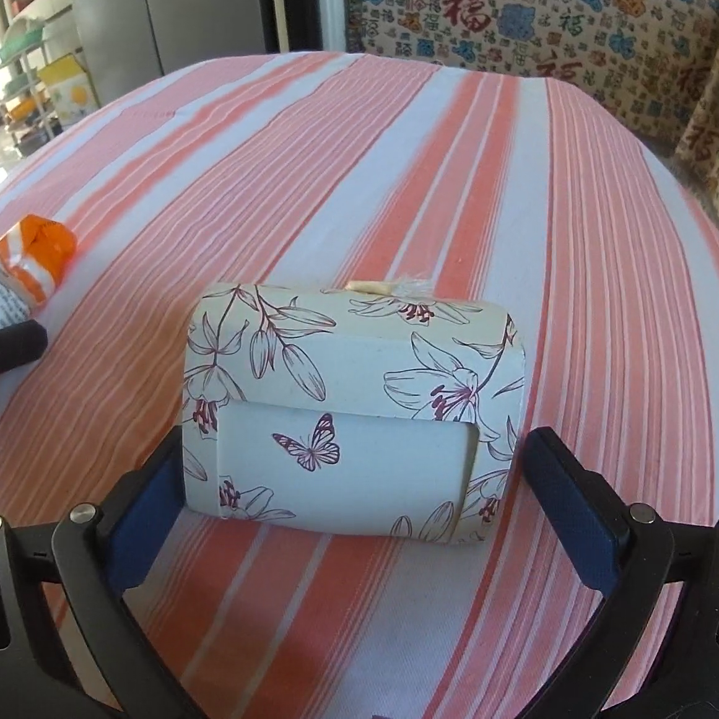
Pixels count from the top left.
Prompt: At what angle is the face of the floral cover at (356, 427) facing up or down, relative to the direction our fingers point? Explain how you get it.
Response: Normal (right, down, forward): x=-0.01, y=0.14, z=-0.99
Fingers: x=0.00, y=-0.35, z=0.94
Result: 12° up.

